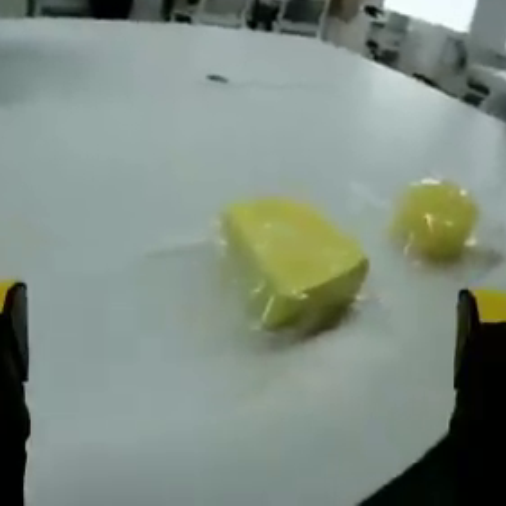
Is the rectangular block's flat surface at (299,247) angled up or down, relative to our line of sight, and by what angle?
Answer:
48 deg up
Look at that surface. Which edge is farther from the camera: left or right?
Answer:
right
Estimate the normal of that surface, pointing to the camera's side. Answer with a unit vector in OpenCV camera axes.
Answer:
x=0.19, y=-0.70, z=-0.69
